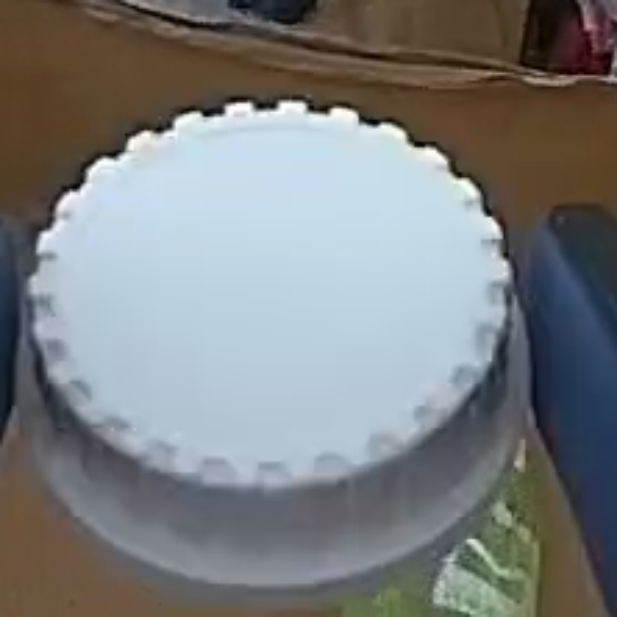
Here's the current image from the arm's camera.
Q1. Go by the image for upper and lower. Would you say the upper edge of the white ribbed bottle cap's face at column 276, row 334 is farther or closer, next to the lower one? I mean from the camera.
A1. Farther.

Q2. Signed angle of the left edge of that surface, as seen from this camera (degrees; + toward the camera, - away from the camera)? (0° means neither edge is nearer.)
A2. -2

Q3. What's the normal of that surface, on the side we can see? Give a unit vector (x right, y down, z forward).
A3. x=-0.01, y=-0.54, z=-0.84

